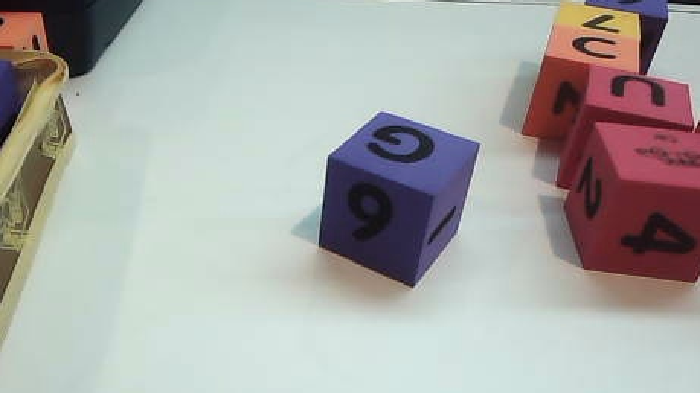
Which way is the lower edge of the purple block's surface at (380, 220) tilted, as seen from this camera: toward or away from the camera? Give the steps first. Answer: Normal (right, down, forward): x=-0.46, y=0.45, z=-0.77
Result: away
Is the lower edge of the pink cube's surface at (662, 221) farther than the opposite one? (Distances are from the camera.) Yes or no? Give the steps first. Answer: Normal (right, down, forward): x=-0.07, y=0.55, z=-0.83
Result: yes
